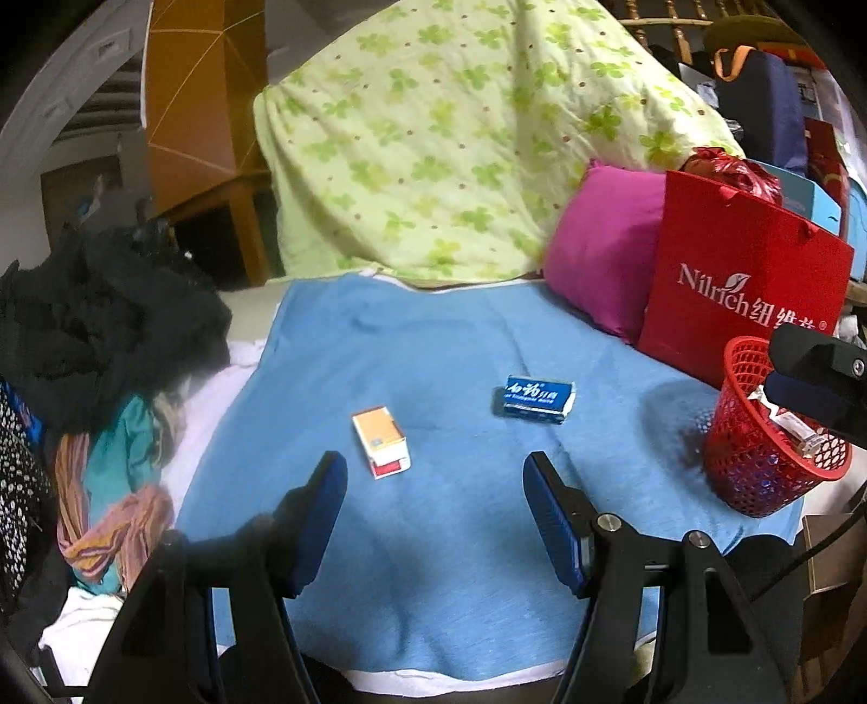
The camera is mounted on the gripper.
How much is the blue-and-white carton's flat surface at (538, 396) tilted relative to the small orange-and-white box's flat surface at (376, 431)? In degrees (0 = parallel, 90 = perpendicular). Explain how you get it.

Normal (right, down, forward): [-0.28, -0.72, -0.63]
Other normal: [-0.12, -0.88, -0.46]
Result: 16°

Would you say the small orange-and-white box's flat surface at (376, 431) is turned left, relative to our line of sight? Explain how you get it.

Normal (right, down, forward): [-0.12, -0.88, -0.46]
Result: Yes

